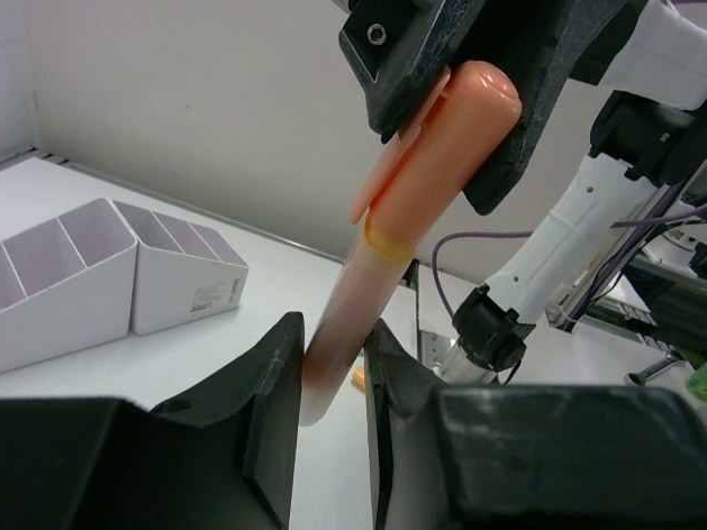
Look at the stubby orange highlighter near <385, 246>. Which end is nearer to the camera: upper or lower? The upper end
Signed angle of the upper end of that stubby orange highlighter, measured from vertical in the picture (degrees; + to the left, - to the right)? -27
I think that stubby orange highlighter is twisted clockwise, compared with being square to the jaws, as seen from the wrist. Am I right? Yes
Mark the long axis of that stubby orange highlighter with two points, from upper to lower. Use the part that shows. <481, 59> and <295, 420>
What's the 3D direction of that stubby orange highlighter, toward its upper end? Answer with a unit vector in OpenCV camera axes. [0.30, -0.66, -0.68]
